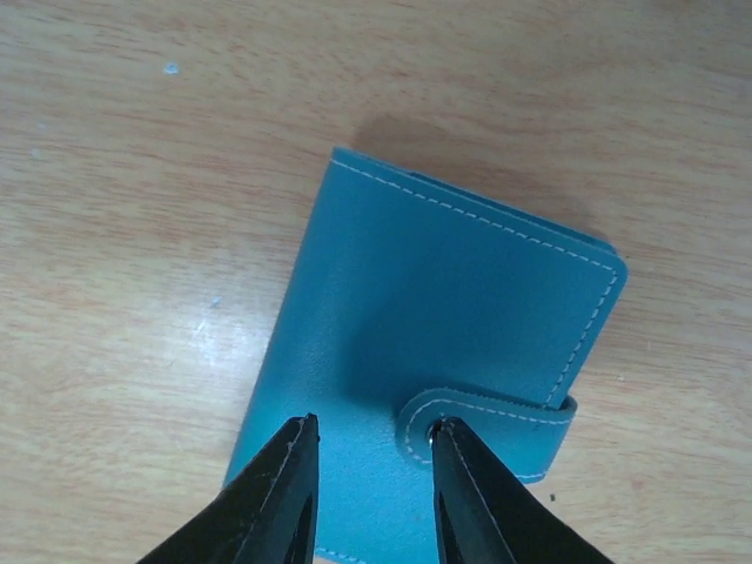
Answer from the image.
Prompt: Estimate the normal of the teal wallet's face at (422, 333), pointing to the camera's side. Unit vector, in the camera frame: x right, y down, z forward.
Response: [-0.02, 0.24, -0.97]

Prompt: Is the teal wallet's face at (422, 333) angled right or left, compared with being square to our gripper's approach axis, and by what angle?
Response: left by 1°

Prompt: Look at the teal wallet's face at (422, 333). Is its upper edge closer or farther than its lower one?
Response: closer

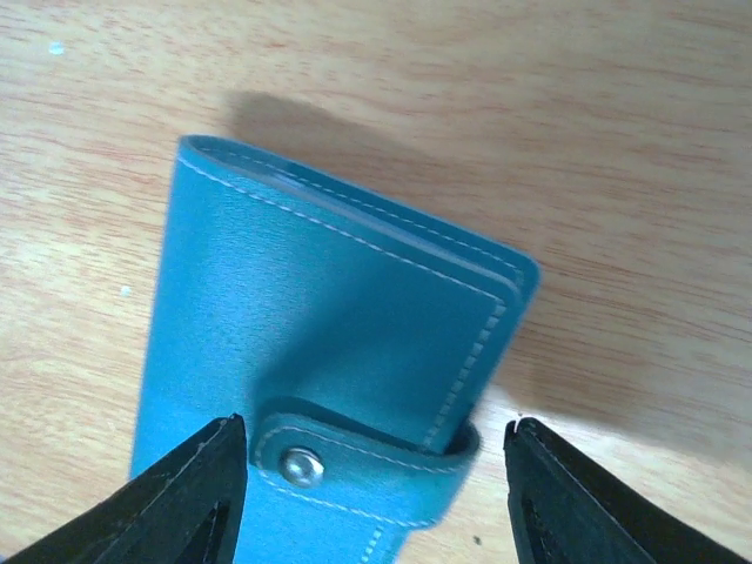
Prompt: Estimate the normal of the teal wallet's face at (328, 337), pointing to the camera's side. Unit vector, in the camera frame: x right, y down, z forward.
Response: [-0.22, 0.31, -0.92]

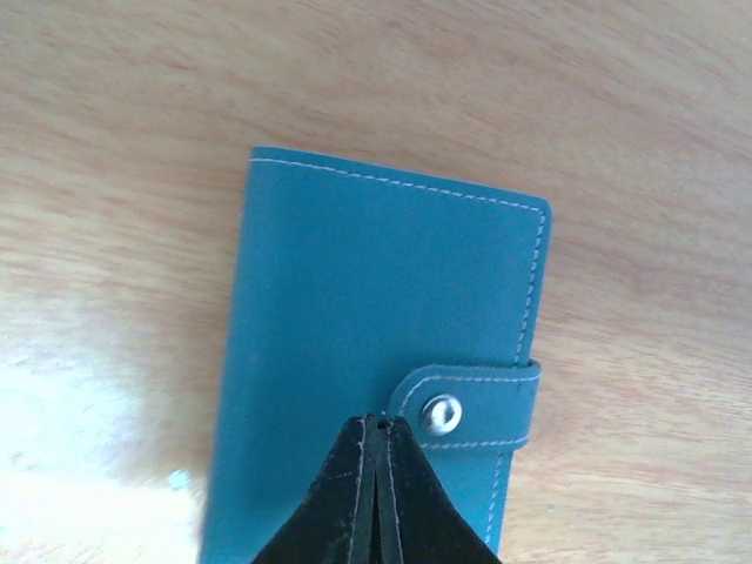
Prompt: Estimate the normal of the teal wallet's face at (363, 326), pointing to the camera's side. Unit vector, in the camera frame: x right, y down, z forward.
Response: [0.25, 0.10, -0.96]

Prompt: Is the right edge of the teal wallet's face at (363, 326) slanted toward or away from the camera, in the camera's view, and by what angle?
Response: away by 13°

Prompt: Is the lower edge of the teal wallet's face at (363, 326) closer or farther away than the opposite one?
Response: farther away

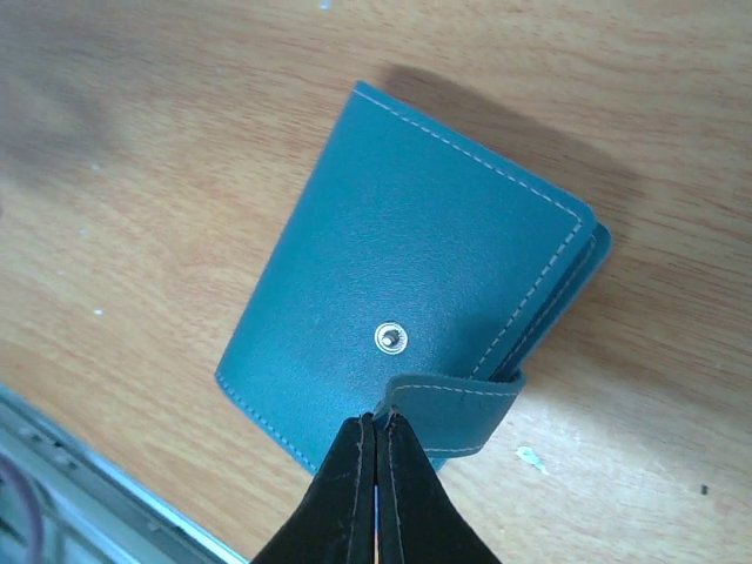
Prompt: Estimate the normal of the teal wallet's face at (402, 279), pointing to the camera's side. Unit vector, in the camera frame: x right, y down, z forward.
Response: [-0.45, 0.07, -0.89]

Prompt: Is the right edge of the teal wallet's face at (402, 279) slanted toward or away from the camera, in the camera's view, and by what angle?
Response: toward by 23°

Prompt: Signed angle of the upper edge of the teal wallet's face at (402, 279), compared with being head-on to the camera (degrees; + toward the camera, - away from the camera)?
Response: 4

